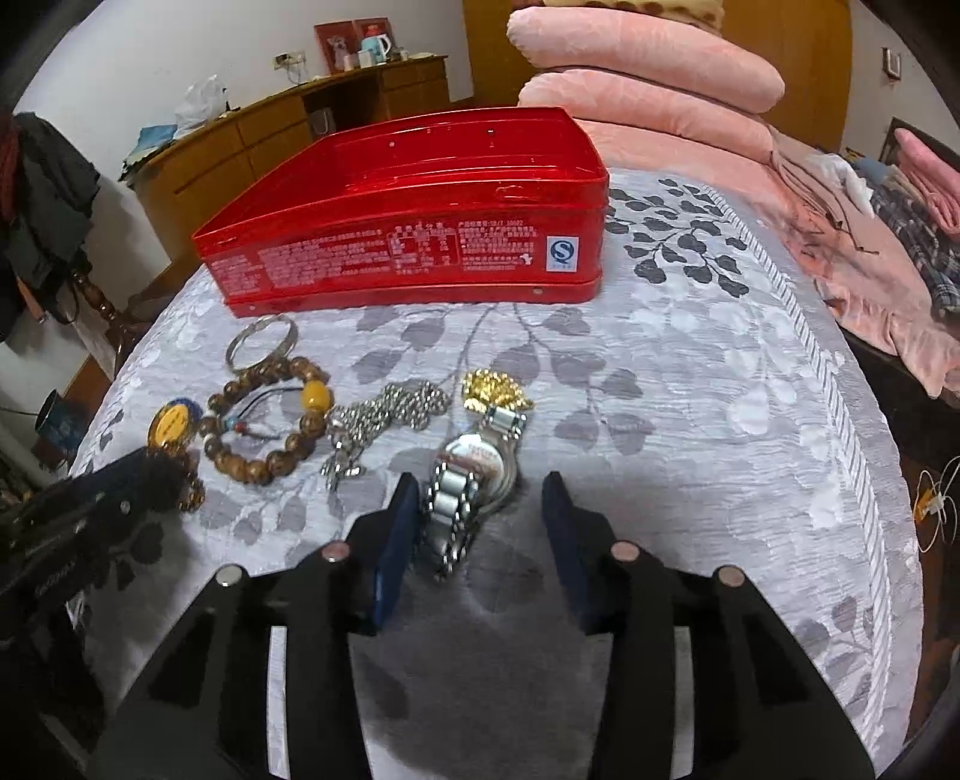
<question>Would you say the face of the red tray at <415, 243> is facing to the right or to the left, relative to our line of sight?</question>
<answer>Left.</answer>
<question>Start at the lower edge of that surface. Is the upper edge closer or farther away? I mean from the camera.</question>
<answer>Closer.</answer>
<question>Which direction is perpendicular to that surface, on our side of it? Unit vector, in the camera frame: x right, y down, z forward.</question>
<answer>(-0.10, 0.79, -0.61)</answer>
